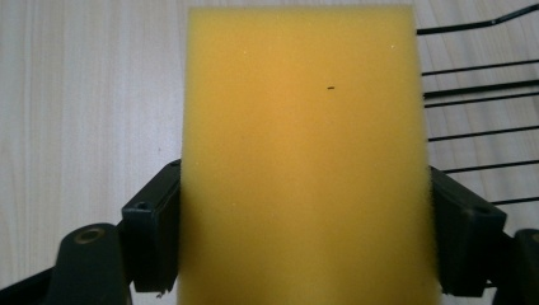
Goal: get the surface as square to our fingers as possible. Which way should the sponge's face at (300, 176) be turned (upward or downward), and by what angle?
turn it downward by 22 deg
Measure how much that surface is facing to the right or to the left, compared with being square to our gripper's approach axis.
0 deg
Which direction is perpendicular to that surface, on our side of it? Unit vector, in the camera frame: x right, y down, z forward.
(0.01, -0.07, -1.00)
